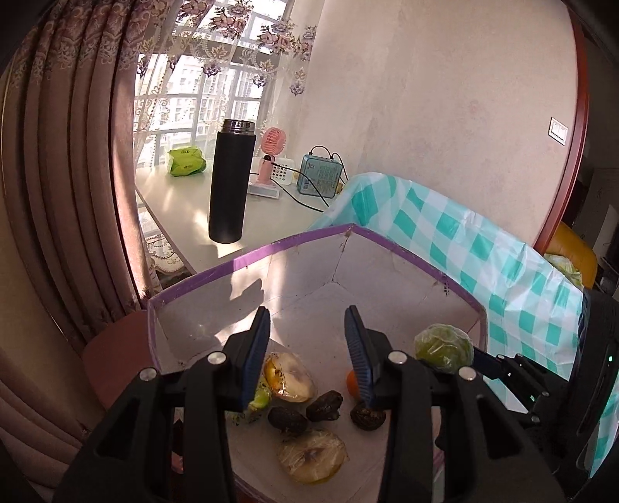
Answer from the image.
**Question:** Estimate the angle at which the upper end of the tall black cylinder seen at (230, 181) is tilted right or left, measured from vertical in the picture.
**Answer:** right by 7°

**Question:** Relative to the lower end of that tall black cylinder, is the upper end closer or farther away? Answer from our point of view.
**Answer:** closer

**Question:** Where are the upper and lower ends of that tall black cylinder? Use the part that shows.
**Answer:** (240, 120) and (224, 243)

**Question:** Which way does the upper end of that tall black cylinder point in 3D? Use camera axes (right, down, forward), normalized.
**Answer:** (0.24, -0.83, -0.50)

